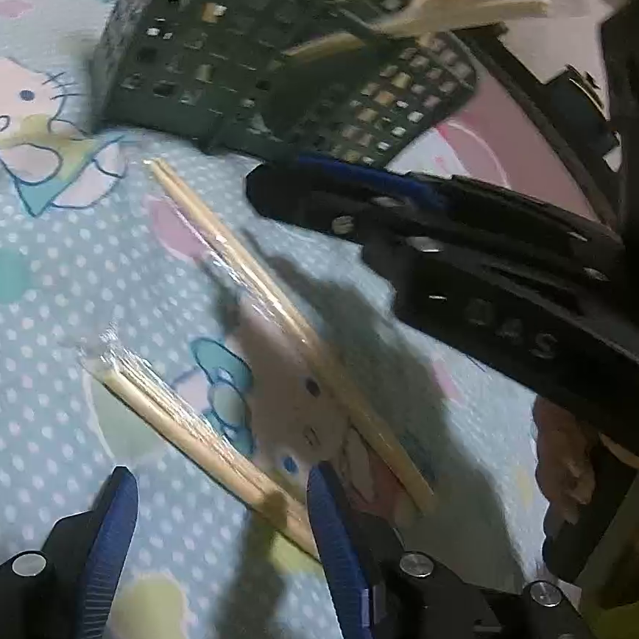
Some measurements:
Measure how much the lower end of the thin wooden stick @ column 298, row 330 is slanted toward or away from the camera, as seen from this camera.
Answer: Away by 3 deg.
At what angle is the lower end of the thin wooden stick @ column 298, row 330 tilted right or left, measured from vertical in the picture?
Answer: Right by 39 deg.
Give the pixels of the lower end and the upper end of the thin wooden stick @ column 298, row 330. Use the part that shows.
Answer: column 432, row 509 and column 152, row 159
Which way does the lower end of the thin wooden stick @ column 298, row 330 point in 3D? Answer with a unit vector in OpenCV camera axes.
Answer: [0.62, 0.78, 0.05]
